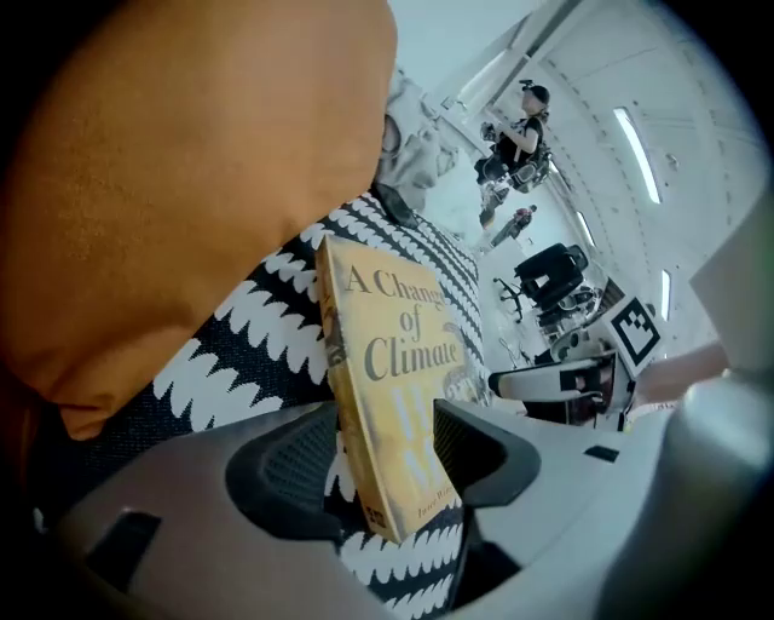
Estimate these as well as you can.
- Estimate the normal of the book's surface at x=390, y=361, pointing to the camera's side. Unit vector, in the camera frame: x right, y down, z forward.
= [0.58, -0.47, -0.67]
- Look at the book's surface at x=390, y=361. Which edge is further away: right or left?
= Right
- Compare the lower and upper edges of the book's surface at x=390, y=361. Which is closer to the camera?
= Lower
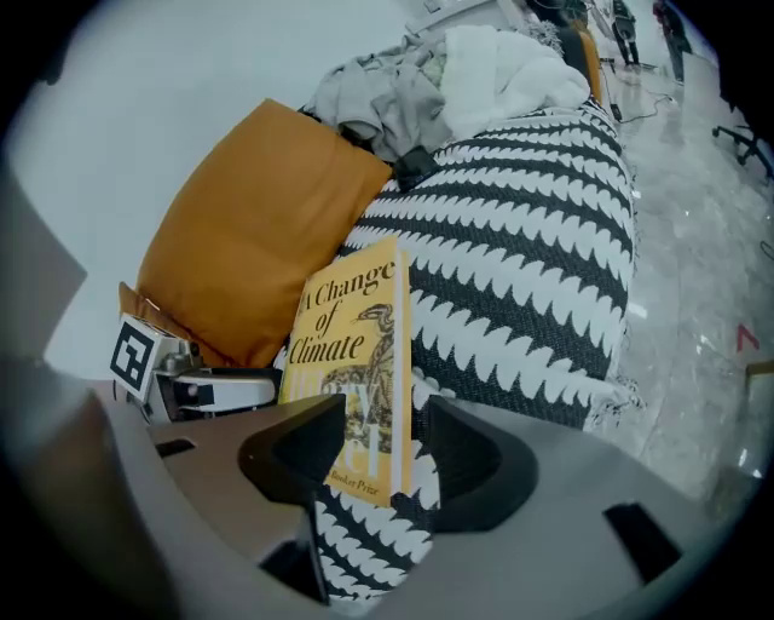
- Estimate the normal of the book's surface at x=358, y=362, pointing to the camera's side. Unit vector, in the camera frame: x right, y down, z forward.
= [-0.53, -0.40, -0.75]
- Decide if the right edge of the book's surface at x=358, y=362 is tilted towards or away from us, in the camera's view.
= Towards
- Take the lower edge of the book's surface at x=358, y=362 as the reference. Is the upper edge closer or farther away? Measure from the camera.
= Farther away
